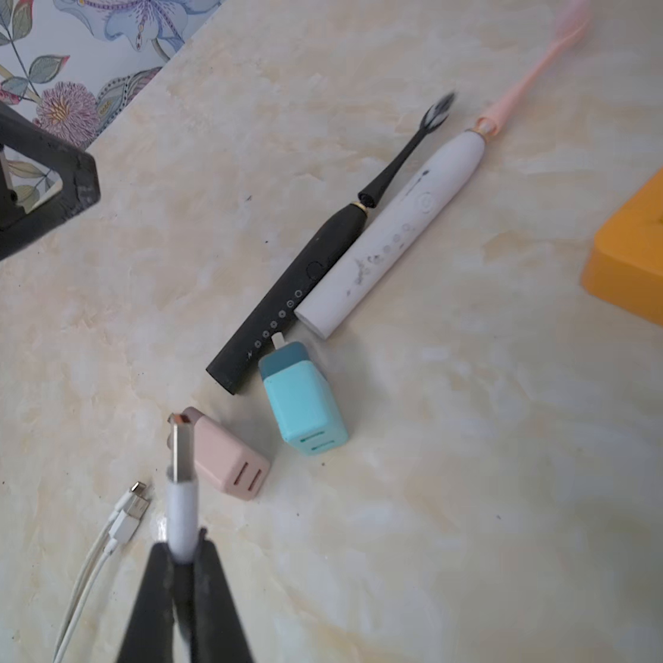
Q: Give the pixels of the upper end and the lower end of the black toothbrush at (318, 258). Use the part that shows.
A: (454, 93) and (216, 382)
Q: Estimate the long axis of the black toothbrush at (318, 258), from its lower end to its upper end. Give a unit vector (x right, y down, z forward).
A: x=0.61, y=-0.74, z=0.27
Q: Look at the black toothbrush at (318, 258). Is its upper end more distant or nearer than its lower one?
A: More distant.
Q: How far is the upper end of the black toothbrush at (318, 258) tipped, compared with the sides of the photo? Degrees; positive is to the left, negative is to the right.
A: -39
